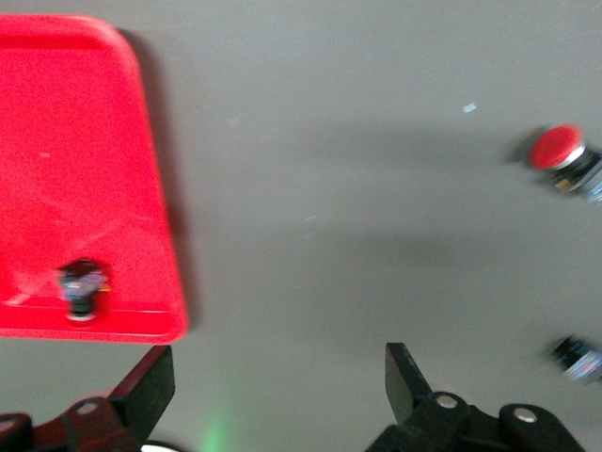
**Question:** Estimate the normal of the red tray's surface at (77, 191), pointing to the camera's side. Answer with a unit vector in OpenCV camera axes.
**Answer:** x=-0.08, y=0.45, z=-0.89

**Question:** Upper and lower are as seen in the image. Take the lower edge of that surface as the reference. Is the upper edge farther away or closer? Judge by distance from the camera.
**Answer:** Closer

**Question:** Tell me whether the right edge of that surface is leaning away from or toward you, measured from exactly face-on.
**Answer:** Toward me

